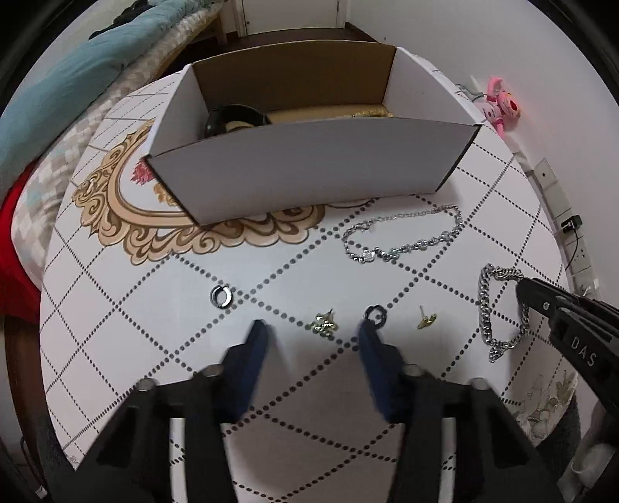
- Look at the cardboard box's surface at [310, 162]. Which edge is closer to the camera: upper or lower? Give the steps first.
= Normal (right, down, forward): (0.17, 0.92, -0.36)
Result: the upper edge
